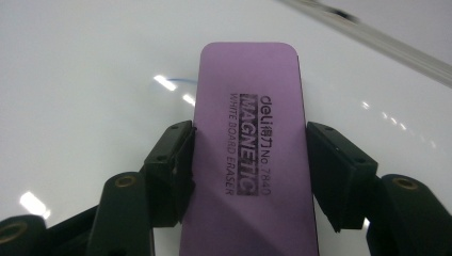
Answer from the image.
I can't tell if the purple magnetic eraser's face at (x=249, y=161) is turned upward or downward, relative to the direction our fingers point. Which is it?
Up.
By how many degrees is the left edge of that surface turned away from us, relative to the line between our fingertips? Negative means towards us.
3
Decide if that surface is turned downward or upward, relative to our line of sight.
Up.
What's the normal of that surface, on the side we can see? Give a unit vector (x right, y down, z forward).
x=-0.05, y=-0.36, z=-0.93
